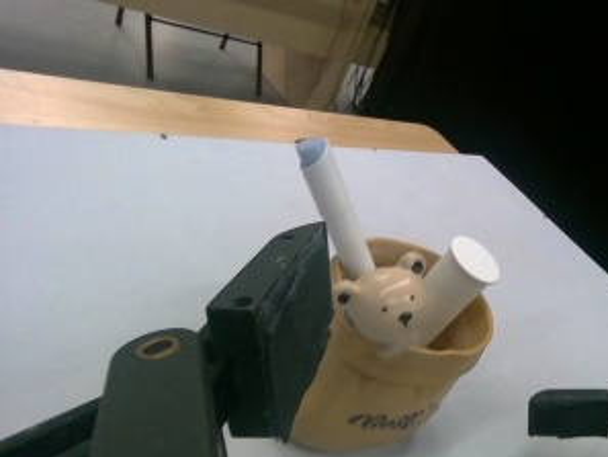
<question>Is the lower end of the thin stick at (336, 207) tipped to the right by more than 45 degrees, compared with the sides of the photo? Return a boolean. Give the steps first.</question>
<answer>Ends: lower (362, 274); upper (309, 137)
Result: False</answer>
